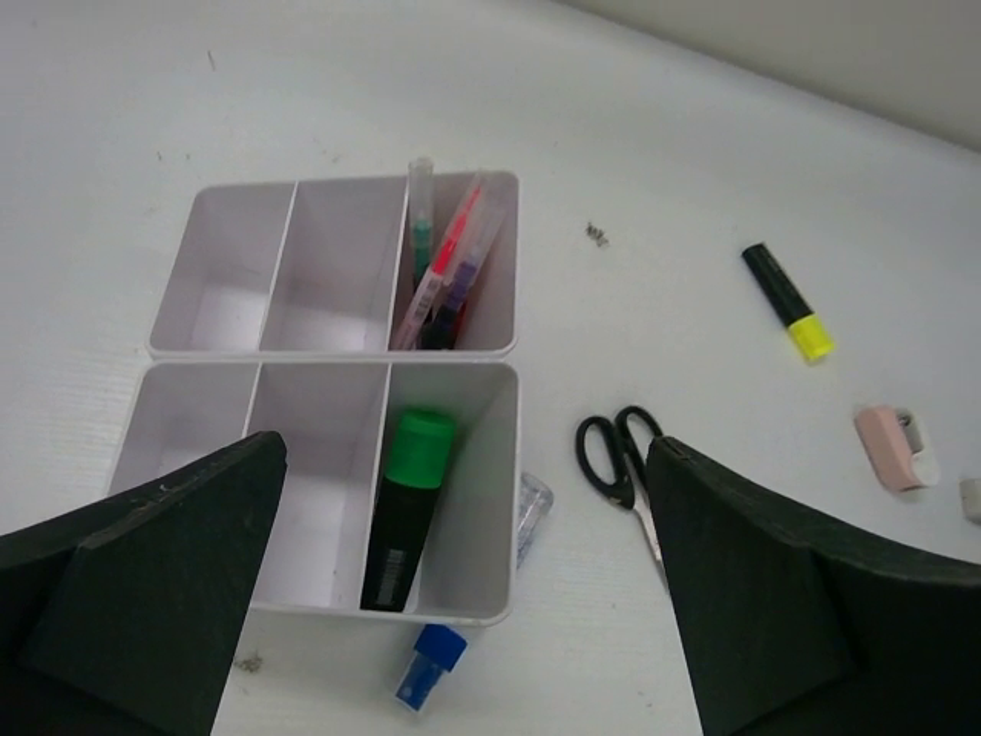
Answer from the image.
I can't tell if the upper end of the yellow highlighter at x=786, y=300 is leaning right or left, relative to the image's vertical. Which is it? left
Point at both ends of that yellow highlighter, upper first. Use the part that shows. x=750, y=246 and x=823, y=357
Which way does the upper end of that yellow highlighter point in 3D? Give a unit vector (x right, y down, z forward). [-0.43, -0.86, 0.26]
